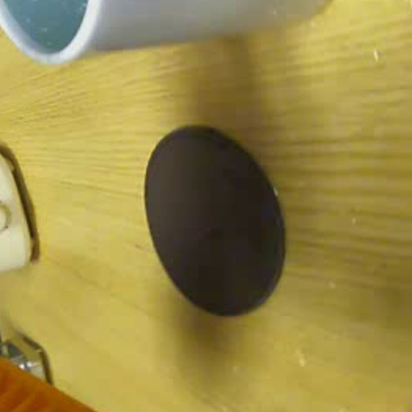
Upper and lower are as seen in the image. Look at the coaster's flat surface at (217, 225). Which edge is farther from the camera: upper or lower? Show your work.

Normal (right, down, forward): (-0.67, 0.30, -0.68)
Result: Lower

